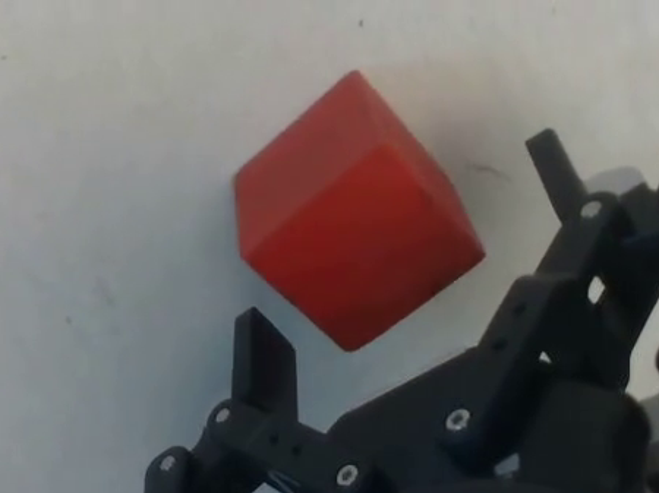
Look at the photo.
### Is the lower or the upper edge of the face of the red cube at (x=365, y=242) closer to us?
upper

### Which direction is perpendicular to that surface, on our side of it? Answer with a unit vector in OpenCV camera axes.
(0.11, 0.52, -0.85)

